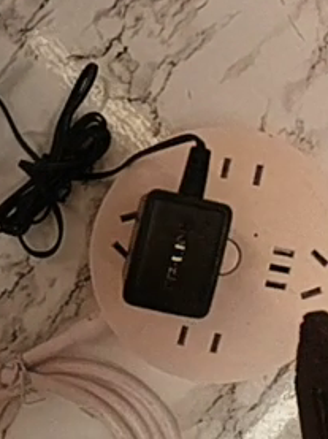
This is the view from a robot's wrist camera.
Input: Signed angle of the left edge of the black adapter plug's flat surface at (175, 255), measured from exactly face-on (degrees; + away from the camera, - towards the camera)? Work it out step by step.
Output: Normal (right, down, forward): (0.03, 0.05, -1.00)
Result: -3
